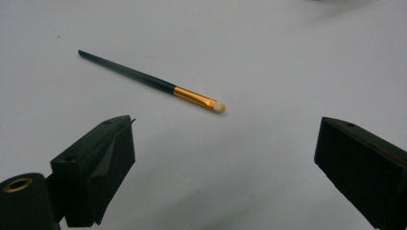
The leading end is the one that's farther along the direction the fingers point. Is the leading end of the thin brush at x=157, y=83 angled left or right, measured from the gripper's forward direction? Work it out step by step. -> Ends: left x=77, y=52; right x=225, y=110
Axis, right to left (right, down, forward): (-0.89, -0.37, 0.28)
Fingers: (0.00, -0.30, 0.95)
Result: Left.
